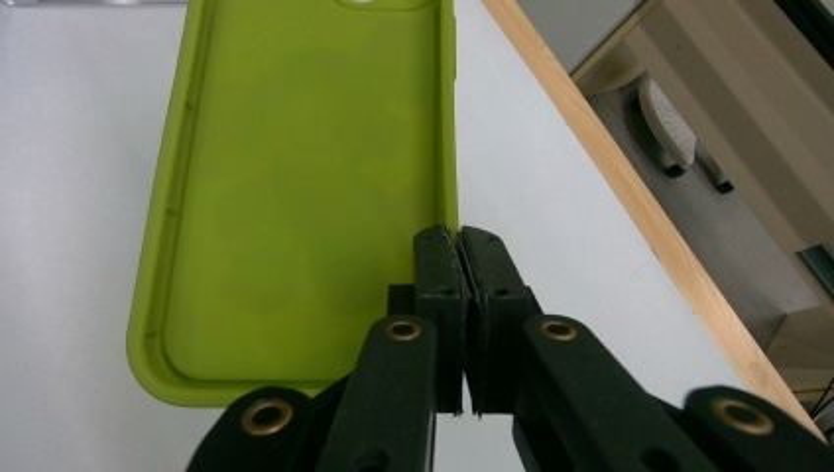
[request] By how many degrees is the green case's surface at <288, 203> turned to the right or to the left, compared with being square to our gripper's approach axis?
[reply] 3 degrees right
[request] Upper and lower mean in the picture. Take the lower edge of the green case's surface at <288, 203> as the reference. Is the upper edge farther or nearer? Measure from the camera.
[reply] farther
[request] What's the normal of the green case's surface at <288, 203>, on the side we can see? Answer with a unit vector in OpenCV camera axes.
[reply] [0.05, -0.19, -0.98]
